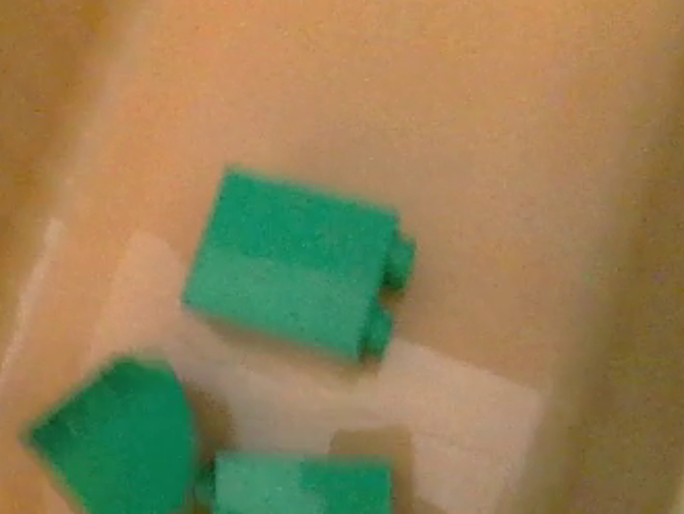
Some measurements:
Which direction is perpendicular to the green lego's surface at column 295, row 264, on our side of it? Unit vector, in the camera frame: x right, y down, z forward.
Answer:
x=-0.05, y=-0.22, z=-0.97
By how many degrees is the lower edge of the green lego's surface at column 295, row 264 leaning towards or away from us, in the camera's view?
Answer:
Towards by 12 degrees.
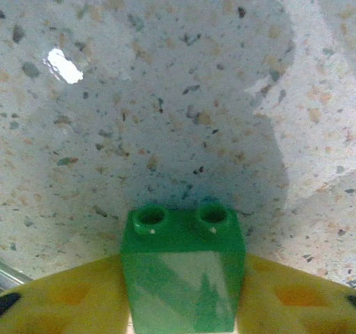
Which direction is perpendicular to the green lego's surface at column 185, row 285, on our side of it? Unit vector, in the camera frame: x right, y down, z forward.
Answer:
x=0.02, y=0.47, z=-0.88
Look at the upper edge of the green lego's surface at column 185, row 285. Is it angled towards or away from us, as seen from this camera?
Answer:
Towards.
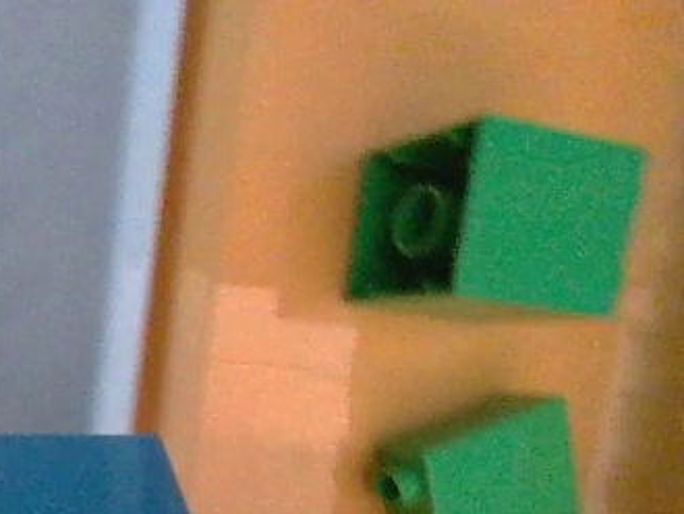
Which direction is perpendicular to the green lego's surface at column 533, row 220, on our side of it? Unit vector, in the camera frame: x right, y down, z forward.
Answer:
x=0.58, y=-0.10, z=-0.81
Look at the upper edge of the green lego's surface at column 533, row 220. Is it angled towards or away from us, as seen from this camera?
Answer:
Away.
